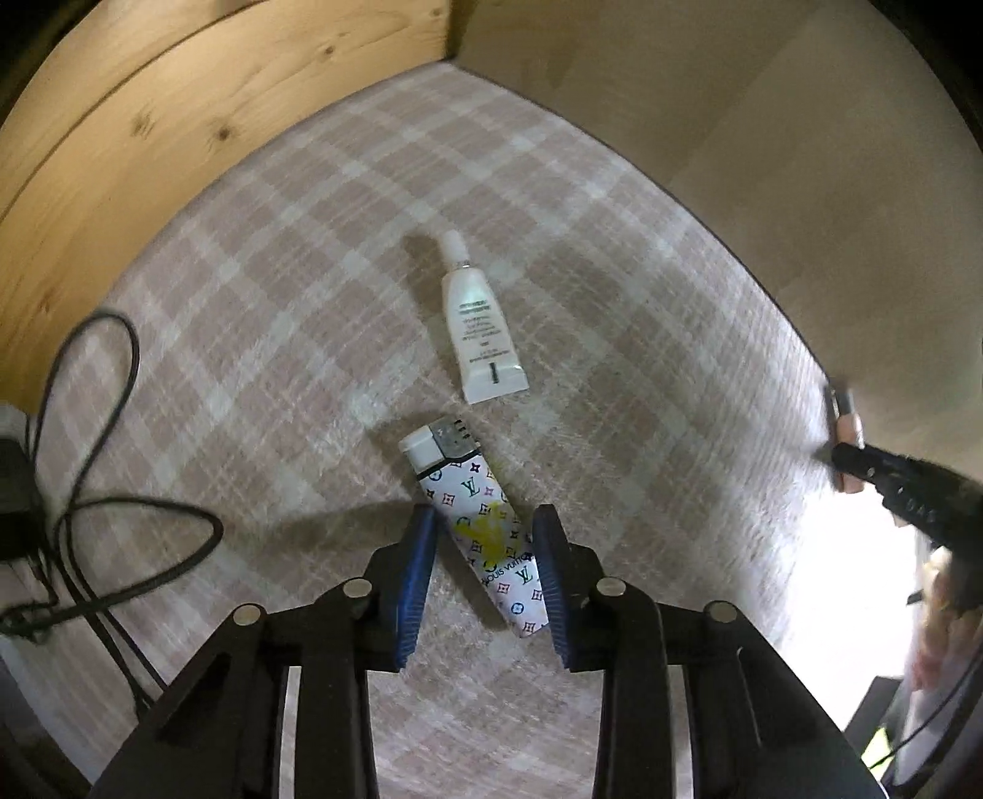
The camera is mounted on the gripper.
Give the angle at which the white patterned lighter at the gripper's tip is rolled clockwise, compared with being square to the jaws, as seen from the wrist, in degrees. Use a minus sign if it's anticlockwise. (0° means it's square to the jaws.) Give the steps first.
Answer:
Ends: upper column 429, row 423; lower column 542, row 628
Axis, lower to upper (right, down, forward): x=-0.47, y=-0.87, z=0.15
Fingers: x=-0.02, y=-0.23, z=0.97
Result: -31
